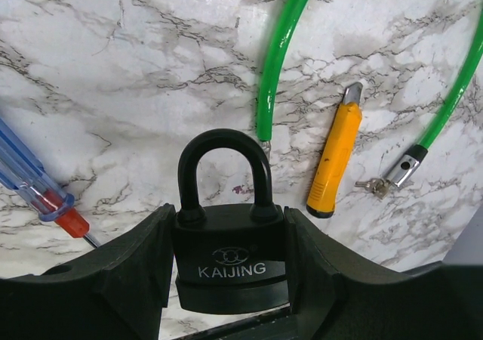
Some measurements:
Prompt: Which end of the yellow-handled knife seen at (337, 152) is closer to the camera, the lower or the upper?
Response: Upper

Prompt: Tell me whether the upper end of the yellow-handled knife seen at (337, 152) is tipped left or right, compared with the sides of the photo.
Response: Right

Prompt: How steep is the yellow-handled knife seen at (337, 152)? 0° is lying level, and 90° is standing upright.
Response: 5°

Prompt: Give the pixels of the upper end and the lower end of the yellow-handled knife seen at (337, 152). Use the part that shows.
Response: (359, 82) and (315, 216)

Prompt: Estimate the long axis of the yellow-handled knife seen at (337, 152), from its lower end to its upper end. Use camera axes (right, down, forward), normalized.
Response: (0.20, -0.92, -0.34)

